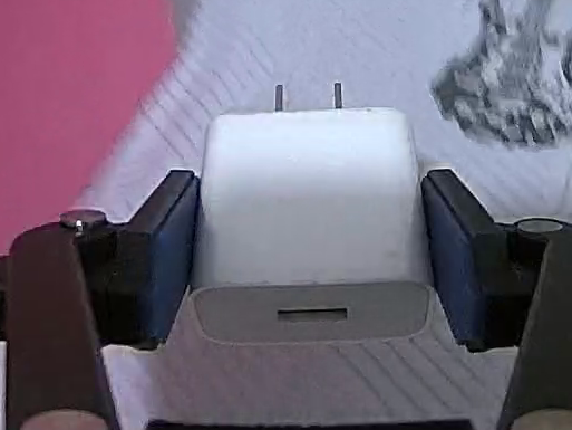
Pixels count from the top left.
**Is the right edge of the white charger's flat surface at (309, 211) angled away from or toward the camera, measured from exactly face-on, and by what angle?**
toward the camera by 3 degrees

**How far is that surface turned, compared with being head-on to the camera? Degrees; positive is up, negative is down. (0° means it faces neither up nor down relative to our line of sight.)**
32

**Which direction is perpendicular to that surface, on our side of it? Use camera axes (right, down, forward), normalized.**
[-0.07, -0.52, -0.85]

